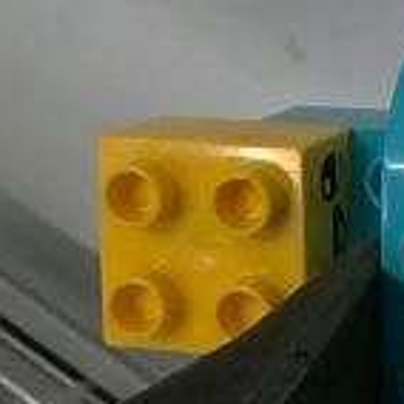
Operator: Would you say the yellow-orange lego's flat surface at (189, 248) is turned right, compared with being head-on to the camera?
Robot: No
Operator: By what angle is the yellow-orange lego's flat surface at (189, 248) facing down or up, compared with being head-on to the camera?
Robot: 7 deg down
